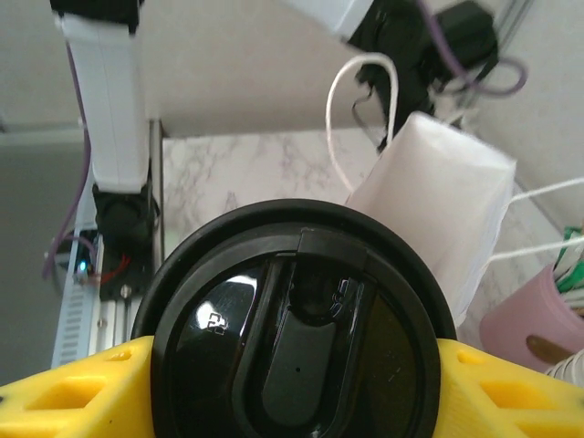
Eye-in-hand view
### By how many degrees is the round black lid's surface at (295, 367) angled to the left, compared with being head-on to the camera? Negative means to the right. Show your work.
Normal (right, down, forward): [0.00, -0.17, -0.98]
Result: 0

